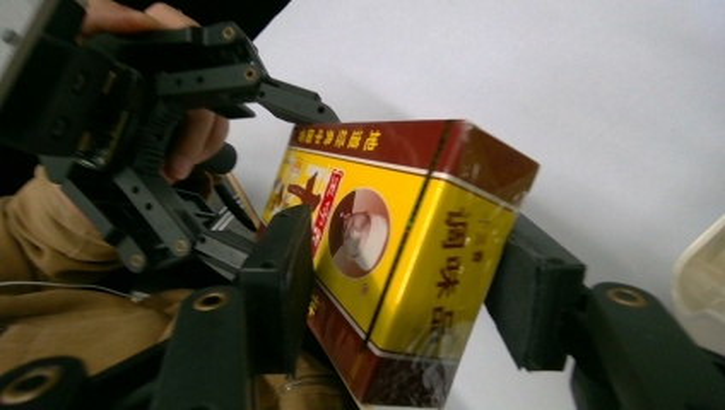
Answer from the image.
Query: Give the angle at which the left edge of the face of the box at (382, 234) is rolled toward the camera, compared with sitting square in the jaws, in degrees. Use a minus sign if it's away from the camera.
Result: -56
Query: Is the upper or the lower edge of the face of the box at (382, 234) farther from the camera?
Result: Upper
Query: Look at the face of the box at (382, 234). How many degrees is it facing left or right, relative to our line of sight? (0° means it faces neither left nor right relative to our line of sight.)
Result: Left by 54 degrees
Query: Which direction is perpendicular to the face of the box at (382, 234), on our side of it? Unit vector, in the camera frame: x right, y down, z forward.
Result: x=-0.83, y=-0.20, z=-0.52
